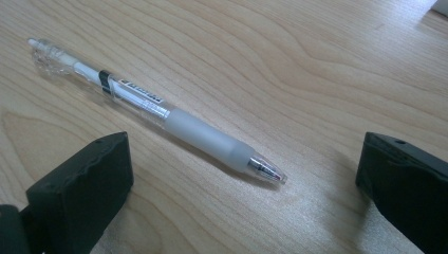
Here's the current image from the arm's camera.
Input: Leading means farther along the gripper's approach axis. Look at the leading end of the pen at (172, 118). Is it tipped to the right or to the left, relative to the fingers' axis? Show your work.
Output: Ends: left (28, 40); right (285, 180)
Axis, right to left (right, down, forward): (-0.86, -0.45, 0.23)
Fingers: (-0.01, -0.31, 0.95)
Result: to the left
